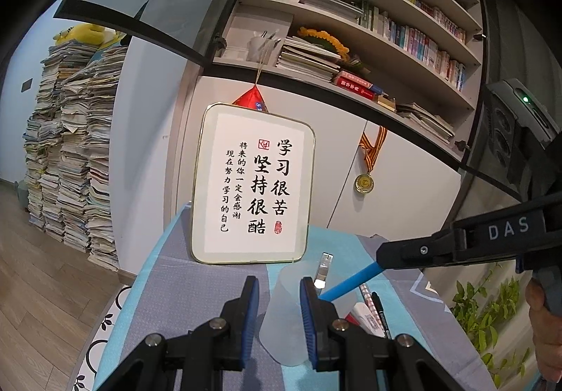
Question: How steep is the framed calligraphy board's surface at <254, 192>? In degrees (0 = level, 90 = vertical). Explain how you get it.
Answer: Normal (right, down, forward): [0.45, -0.02, -0.89]
Up: [0.27, -0.90, -0.33]
Result: 64°.

